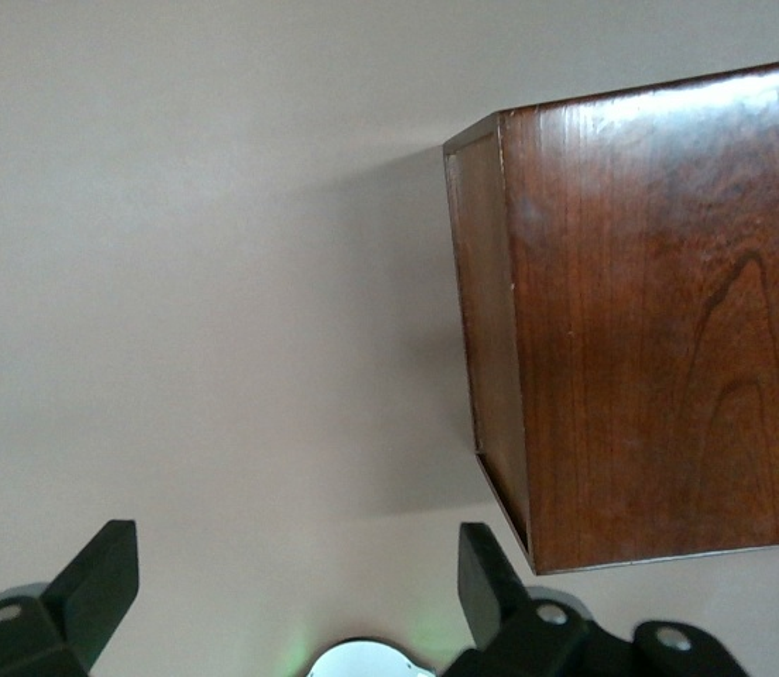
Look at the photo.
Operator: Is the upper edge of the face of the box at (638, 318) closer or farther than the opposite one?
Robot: closer
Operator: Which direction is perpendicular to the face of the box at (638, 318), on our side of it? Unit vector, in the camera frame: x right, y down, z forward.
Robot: (0.06, 0.23, -0.97)
